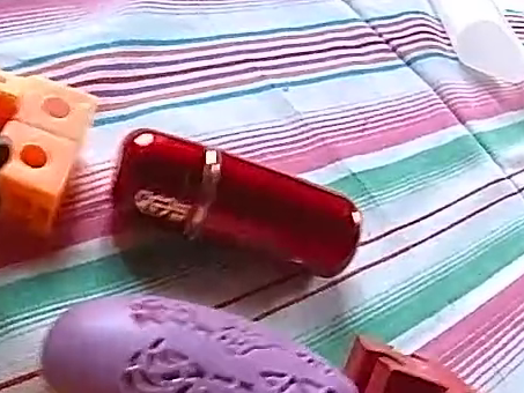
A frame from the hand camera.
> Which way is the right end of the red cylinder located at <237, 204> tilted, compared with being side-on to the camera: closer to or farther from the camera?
farther from the camera
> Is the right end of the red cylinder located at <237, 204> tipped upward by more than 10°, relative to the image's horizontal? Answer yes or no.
no
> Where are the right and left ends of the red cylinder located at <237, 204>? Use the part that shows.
<358, 247> and <114, 166>
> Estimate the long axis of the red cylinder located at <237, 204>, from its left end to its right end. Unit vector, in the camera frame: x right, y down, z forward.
[0.90, 0.29, 0.33]
